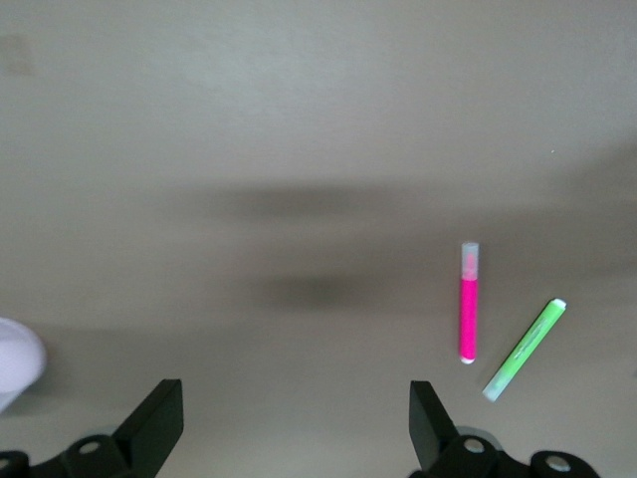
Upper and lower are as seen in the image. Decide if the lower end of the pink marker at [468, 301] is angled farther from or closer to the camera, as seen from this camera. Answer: farther from the camera
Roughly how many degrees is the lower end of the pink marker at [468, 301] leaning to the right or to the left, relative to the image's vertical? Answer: 1° to the left
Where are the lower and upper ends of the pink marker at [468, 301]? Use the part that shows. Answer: [468, 363] and [469, 242]
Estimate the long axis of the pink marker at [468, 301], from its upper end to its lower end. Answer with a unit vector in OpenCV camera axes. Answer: (0.08, 0.97, 0.22)
